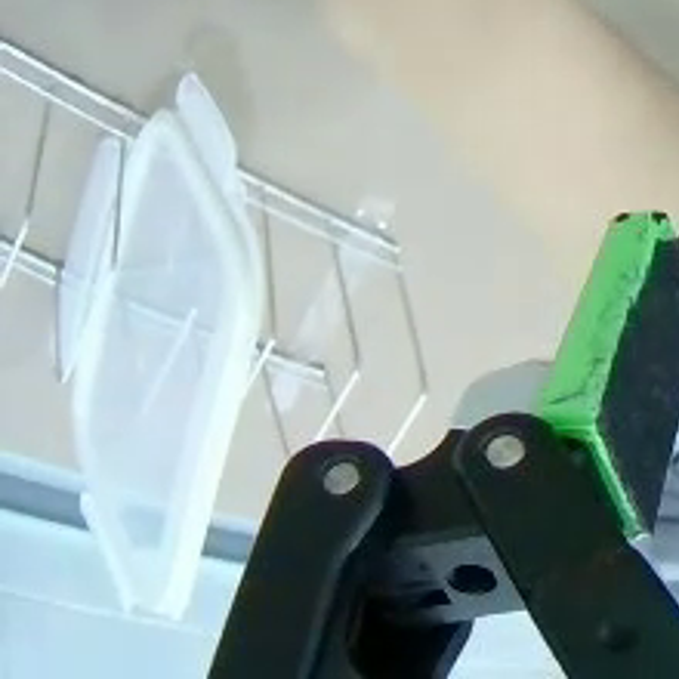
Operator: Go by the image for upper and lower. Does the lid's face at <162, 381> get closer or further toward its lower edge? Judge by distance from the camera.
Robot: Closer.
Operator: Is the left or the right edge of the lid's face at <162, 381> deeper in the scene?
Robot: Left.
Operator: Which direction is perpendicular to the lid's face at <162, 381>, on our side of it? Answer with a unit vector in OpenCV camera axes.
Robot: (-0.89, -0.14, -0.43)
